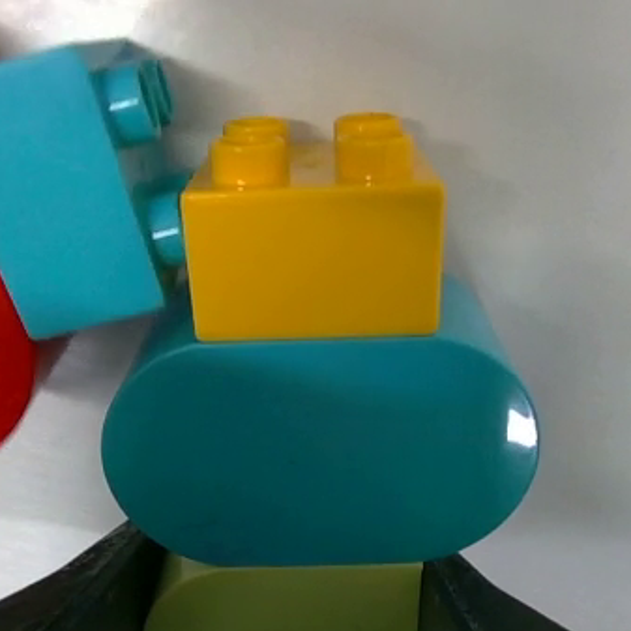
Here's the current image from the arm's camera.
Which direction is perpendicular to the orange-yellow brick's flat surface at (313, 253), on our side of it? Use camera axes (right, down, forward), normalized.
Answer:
[0.02, 0.29, -0.96]
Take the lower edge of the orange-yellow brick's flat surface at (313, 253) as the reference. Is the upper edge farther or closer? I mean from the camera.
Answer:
Closer
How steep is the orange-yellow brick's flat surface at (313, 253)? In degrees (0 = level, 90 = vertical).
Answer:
4°
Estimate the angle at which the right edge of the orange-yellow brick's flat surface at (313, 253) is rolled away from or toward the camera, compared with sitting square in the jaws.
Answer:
1° away
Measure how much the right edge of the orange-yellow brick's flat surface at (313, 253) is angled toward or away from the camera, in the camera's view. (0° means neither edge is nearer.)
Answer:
1° away
